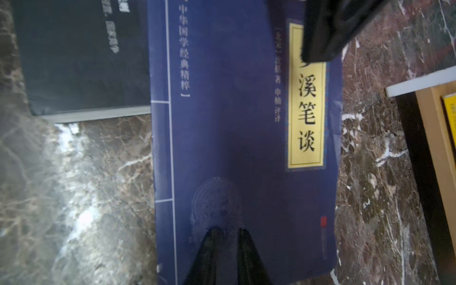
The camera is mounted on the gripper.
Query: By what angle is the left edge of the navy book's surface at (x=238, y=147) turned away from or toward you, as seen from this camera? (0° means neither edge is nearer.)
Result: 23° toward me
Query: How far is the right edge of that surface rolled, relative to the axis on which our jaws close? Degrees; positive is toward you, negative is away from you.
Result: -18
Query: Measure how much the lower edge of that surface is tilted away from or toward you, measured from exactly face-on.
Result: 2° away from me
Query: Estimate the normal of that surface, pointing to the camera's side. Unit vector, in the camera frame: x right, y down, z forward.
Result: (0.32, 0.00, -0.95)
